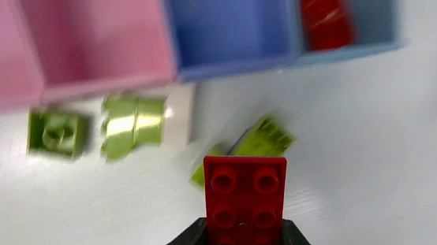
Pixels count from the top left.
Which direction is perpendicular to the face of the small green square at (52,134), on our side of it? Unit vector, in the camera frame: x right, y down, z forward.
(0.16, 0.08, -0.98)
